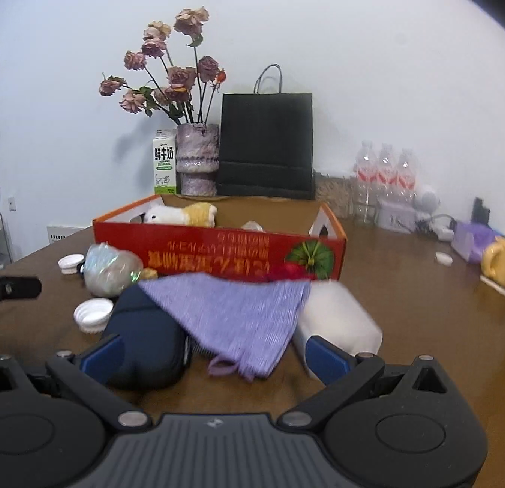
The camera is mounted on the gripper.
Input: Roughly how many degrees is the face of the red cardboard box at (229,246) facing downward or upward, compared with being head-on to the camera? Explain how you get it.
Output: Normal (right, down, forward): [-0.13, 0.36, -0.93]
Result: 22 degrees downward
